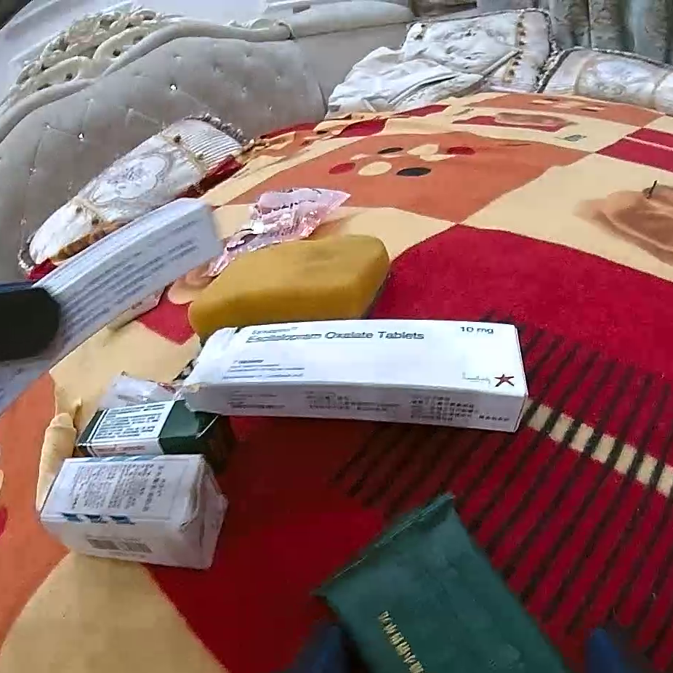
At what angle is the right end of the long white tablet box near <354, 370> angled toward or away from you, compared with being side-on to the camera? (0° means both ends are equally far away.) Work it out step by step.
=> Ends: right <527, 381>; left <181, 374>
Axis, left to right (right, down, forward): [0.98, 0.03, -0.20]
Result: 10° toward me
